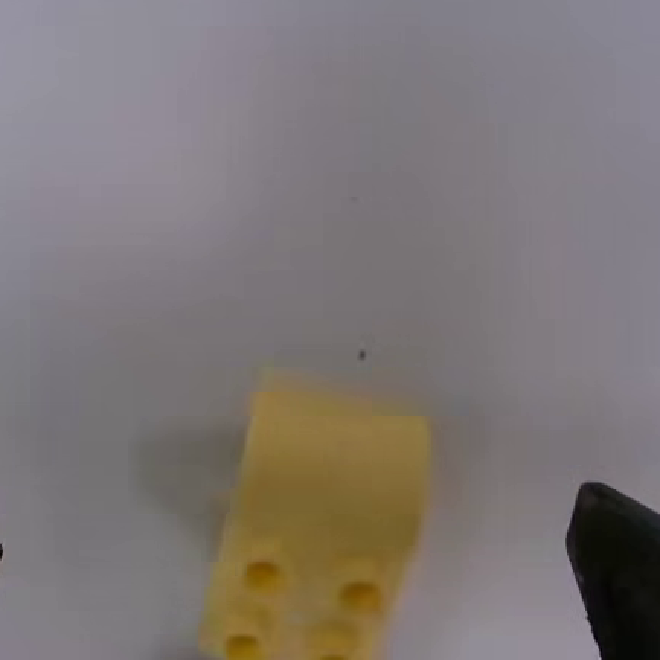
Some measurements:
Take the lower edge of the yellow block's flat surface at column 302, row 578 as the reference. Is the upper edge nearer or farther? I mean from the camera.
Nearer.
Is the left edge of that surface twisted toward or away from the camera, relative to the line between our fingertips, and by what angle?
Away by 1 degree.
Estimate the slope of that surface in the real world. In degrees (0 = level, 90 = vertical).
2 degrees.
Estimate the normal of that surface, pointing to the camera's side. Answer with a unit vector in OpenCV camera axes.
x=0.06, y=0.32, z=-0.94
